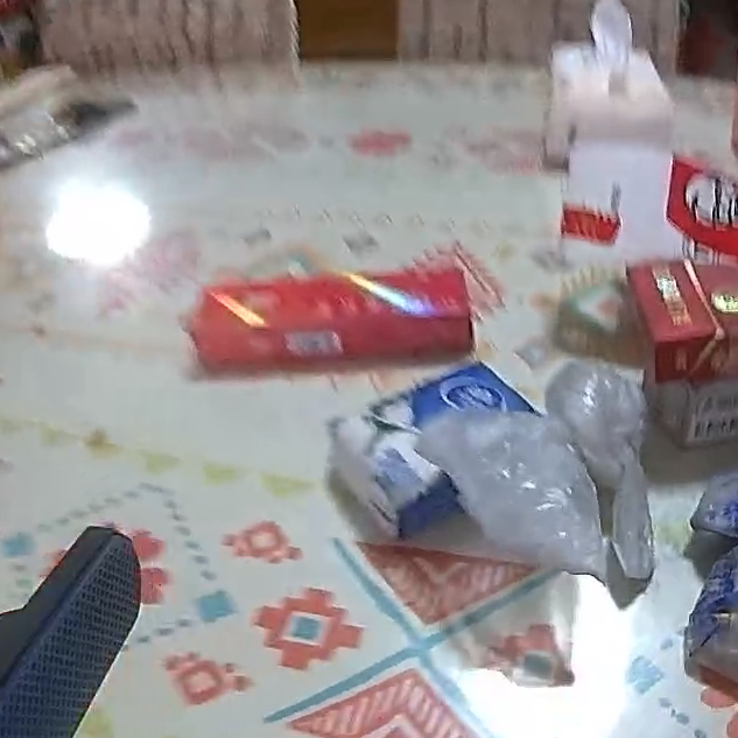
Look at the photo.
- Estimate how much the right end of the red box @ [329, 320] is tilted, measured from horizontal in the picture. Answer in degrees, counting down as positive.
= -4
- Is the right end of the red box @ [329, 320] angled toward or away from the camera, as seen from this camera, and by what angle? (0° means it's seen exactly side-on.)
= 6 degrees toward
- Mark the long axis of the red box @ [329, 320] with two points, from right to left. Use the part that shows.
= [472, 310] and [187, 330]
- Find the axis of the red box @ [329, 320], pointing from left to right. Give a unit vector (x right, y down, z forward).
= [1.00, -0.07, -0.05]
